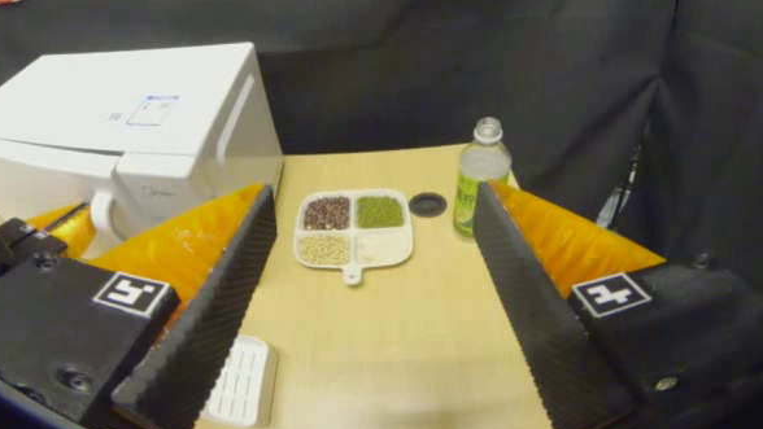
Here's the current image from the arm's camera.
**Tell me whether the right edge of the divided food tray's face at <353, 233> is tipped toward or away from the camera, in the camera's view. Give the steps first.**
Normal (right, down, forward): x=-0.09, y=-0.66, z=-0.75
Result: toward the camera

